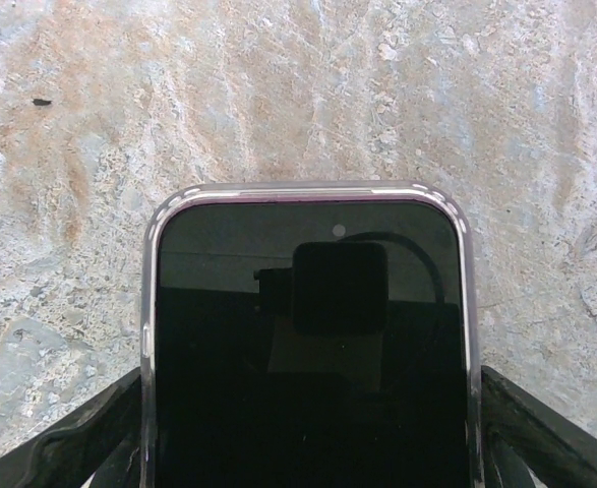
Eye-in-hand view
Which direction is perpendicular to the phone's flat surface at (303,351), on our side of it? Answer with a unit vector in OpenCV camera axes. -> x=-0.03, y=-0.14, z=-0.99
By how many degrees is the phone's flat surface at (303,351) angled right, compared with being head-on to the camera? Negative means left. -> -1
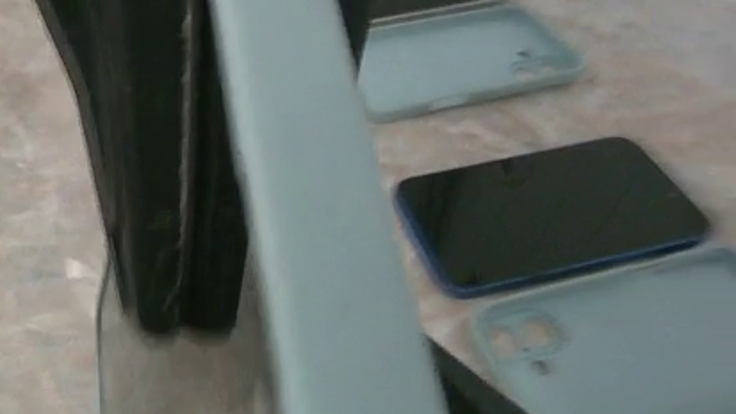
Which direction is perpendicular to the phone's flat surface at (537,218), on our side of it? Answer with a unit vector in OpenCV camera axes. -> x=0.15, y=-0.62, z=-0.77
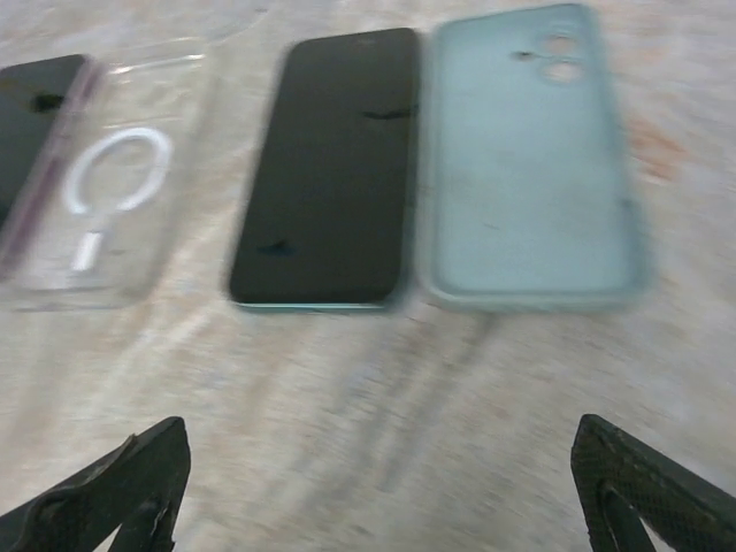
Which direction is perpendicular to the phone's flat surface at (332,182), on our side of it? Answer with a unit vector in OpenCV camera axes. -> x=-0.20, y=-0.45, z=-0.87
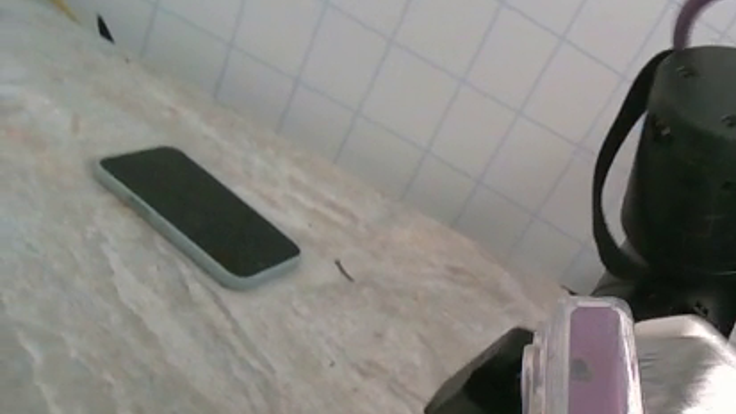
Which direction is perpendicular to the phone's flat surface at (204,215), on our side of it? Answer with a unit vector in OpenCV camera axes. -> x=0.35, y=-0.76, z=-0.54
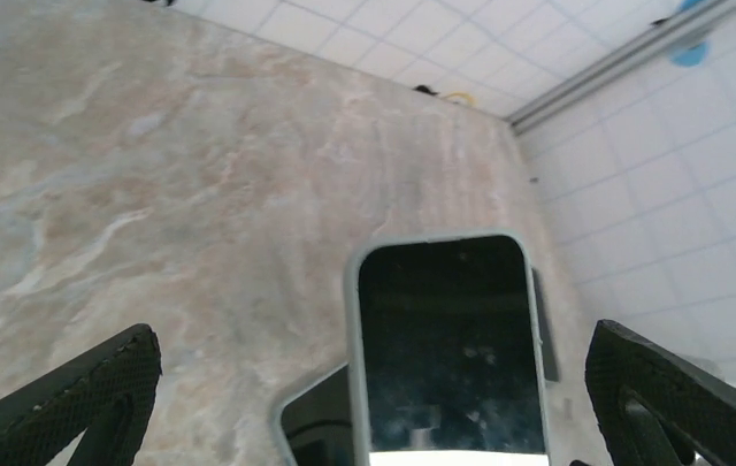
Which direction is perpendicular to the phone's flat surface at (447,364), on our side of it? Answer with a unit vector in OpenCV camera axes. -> x=0.25, y=-0.01, z=-0.97
